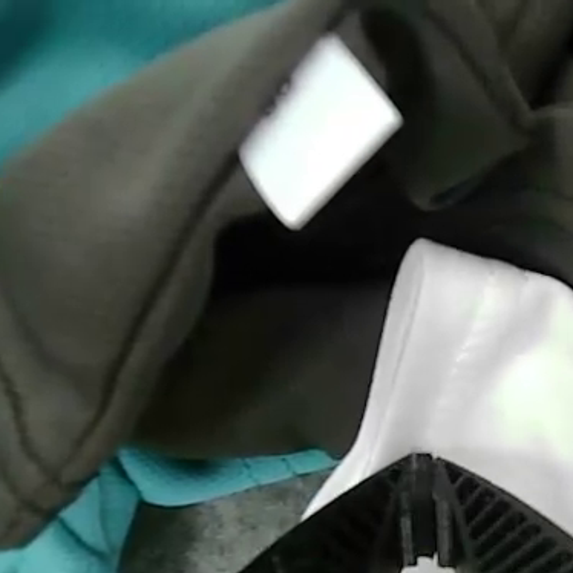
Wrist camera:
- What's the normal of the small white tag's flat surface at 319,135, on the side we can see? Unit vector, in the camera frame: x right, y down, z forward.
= x=-0.48, y=-0.23, z=-0.85
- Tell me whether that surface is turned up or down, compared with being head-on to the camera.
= up
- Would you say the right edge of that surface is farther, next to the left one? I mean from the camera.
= no
